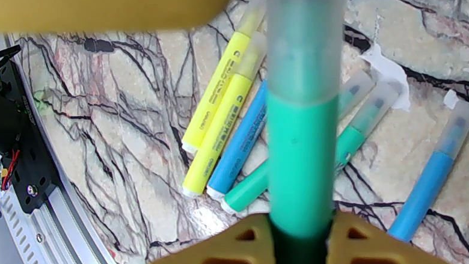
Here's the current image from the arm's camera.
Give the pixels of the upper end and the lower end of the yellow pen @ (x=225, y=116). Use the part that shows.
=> (x=263, y=34) and (x=189, y=197)
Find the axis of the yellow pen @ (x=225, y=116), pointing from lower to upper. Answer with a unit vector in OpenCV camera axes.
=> [0.41, -0.91, 0.05]
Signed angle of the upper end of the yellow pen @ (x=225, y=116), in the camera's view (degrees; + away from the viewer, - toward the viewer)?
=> 4
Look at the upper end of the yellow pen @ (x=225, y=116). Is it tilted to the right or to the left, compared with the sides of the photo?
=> right
